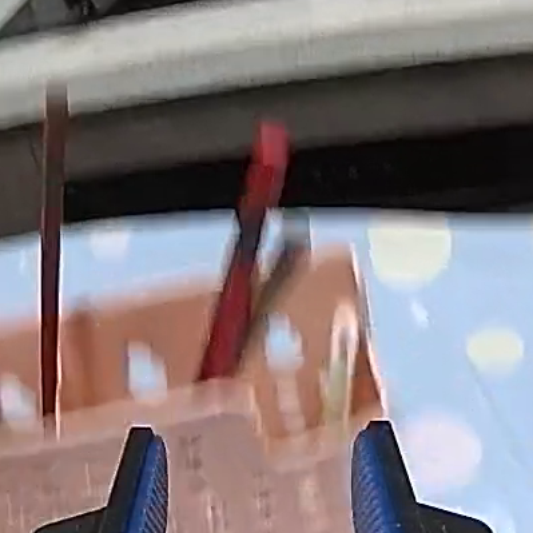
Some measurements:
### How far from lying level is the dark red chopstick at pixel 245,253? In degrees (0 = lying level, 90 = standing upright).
68°.

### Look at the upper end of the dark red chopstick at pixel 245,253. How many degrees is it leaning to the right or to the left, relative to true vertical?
21° right.

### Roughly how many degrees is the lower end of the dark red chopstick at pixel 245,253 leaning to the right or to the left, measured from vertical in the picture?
14° left.

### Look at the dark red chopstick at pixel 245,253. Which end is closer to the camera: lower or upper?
Upper.

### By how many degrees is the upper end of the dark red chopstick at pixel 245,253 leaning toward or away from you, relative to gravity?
7° toward.

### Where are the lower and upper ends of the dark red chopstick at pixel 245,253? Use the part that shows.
213,383 and 277,123

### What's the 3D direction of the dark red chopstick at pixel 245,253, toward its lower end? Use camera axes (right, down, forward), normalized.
(-0.20, 0.73, 0.65)

